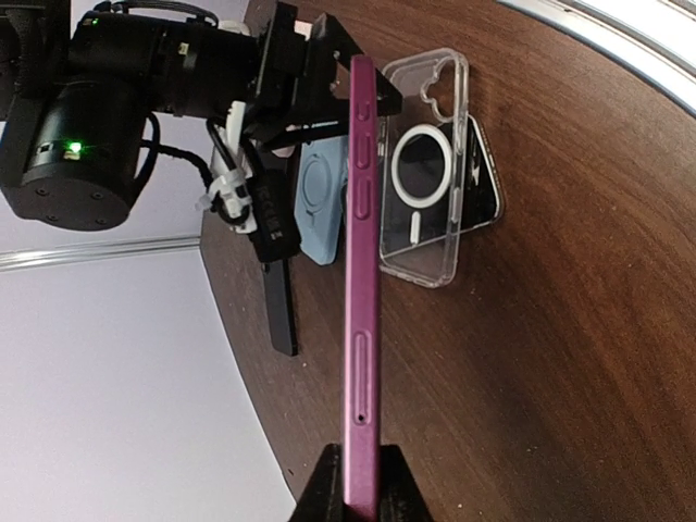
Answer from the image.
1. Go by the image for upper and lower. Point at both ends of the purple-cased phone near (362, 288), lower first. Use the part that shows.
(360, 521) and (363, 55)
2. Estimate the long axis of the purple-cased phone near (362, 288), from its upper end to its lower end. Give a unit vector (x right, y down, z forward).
x=-0.02, y=0.95, z=-0.32
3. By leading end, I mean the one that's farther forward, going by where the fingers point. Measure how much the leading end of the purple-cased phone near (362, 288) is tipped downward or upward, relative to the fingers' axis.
upward by 49 degrees
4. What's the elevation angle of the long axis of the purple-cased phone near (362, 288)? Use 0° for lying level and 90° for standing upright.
16 degrees
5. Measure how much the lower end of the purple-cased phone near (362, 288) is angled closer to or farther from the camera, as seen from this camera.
closer to the camera by 22 degrees
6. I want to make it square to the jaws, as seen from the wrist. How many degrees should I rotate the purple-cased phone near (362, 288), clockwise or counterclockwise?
0 degrees
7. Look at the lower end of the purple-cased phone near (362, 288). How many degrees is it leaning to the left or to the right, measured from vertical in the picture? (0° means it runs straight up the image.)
0 degrees
